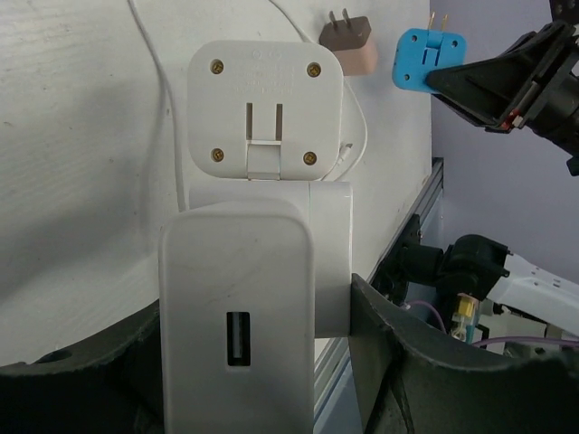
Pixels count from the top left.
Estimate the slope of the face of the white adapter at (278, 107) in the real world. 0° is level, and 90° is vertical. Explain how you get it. Normal (right, down, forward): (-0.01, 0.08, -1.00)
Up: (0.81, 0.12, -0.57)
Result: 56 deg
